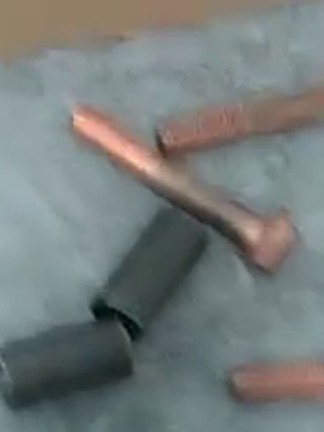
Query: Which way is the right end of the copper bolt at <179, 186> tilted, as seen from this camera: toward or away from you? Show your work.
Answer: Ends: right <285, 257>; left <71, 114>
Axis, left to right (right, down, forward): x=0.80, y=0.54, z=-0.25
Result: Toward.
